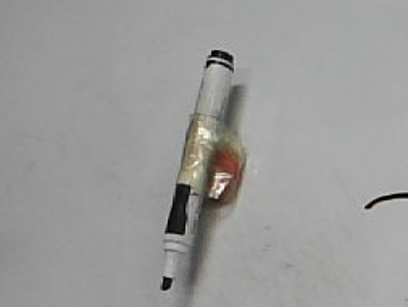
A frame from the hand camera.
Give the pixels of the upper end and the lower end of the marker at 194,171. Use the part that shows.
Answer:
221,50 and 166,290
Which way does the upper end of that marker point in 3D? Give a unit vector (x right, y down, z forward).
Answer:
(0.23, -0.93, 0.27)
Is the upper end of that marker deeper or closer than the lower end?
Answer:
deeper
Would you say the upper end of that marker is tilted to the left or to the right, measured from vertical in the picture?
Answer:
right
